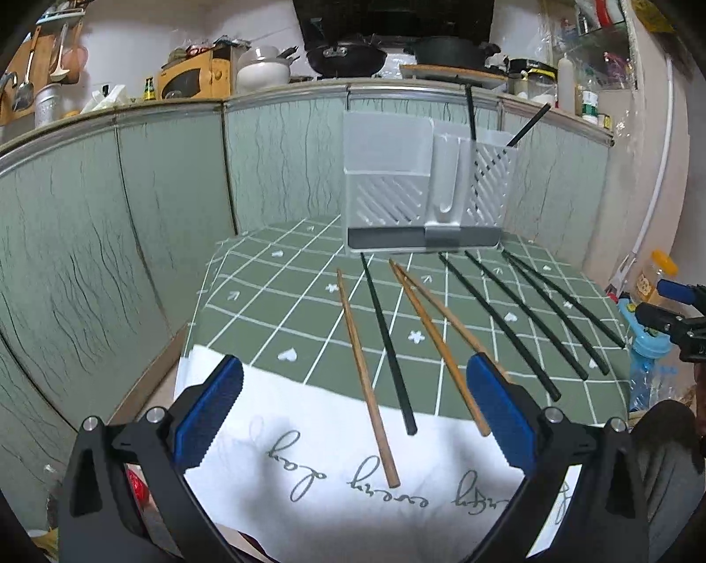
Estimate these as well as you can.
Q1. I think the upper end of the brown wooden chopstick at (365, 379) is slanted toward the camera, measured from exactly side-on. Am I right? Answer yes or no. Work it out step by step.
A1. Ends: upper (336, 269); lower (395, 487)
Axis, lower to upper (right, down, forward): x=-0.18, y=-0.54, z=0.82
Result: No

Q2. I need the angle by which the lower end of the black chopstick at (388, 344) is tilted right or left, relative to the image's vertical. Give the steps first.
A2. Ends: lower (413, 435); upper (361, 252)
Result: 16° right

